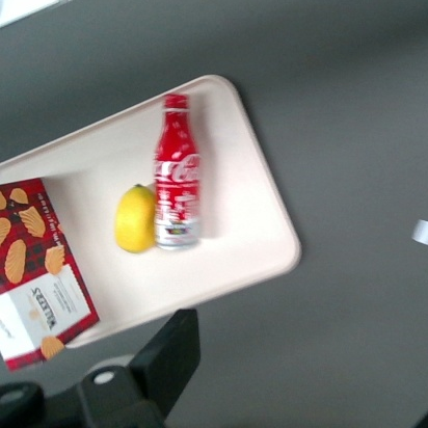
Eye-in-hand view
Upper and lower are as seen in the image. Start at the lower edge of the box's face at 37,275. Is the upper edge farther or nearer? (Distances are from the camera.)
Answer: Farther.
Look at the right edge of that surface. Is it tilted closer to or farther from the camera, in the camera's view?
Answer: Farther.
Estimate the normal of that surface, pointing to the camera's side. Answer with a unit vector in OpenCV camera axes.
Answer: (0.85, -0.32, -0.41)
